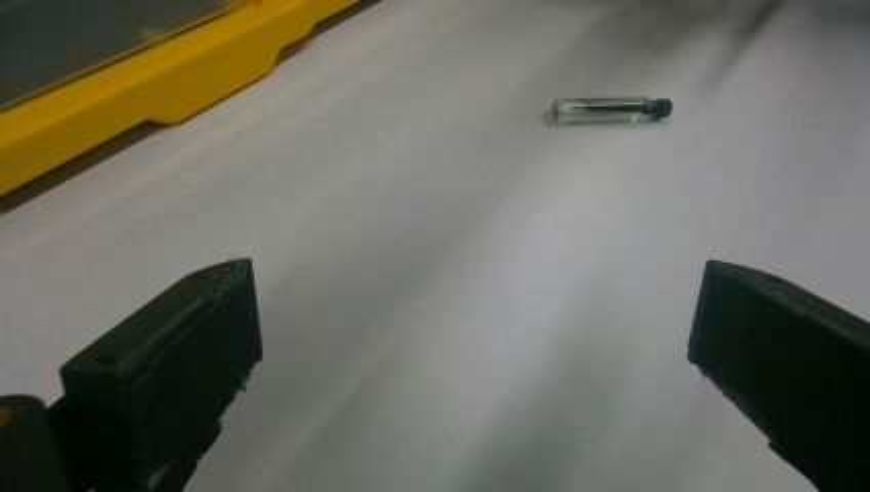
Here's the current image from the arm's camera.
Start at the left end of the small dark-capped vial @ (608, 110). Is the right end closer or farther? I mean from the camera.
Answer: farther
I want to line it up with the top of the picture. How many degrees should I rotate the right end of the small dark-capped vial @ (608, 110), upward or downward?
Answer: turn it down by 1°
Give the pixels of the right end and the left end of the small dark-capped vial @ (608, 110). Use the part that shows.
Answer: (671, 108) and (551, 111)
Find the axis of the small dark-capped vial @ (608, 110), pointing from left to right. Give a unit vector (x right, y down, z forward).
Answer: x=1.00, y=-0.05, z=0.08
